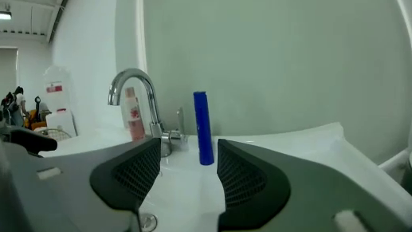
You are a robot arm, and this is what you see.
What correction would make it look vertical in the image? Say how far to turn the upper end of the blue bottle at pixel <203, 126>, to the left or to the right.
Turn it right by 7°.
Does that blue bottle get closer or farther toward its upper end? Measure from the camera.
Closer.
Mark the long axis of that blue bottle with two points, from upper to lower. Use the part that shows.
<199, 91> and <207, 164>
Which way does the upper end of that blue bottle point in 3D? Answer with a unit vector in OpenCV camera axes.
x=-0.11, y=-0.96, z=-0.26
